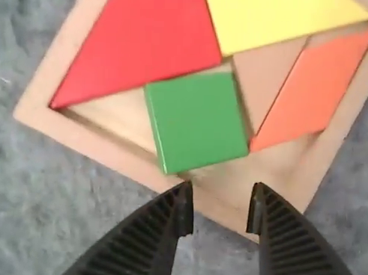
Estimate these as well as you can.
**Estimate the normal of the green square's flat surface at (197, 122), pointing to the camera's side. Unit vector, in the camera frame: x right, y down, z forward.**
(0.08, -0.01, -1.00)

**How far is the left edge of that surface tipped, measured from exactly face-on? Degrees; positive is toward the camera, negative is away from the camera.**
7

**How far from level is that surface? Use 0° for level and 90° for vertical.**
4 deg.

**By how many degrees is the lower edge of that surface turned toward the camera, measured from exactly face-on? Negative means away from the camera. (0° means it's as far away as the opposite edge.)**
3

